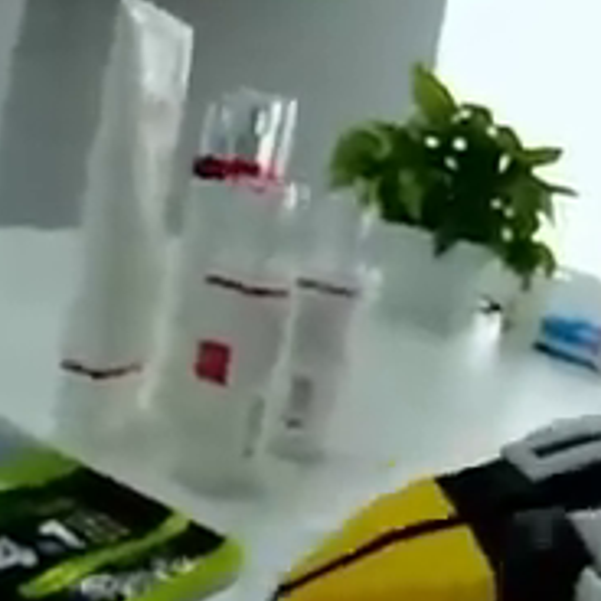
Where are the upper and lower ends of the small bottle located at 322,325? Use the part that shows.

344,193 and 295,458

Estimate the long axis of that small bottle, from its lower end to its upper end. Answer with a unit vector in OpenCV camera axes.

[0.18, -0.98, -0.10]

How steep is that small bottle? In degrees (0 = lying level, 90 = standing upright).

87°

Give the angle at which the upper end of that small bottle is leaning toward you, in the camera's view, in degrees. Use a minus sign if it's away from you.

8

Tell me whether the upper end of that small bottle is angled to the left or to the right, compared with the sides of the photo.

right

